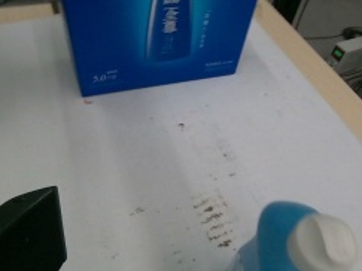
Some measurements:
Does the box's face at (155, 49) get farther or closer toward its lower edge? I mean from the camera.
farther
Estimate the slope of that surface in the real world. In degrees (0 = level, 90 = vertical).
90°
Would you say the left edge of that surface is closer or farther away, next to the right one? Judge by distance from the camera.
closer
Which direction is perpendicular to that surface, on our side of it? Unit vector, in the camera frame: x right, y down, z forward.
(0.33, 0.72, -0.61)
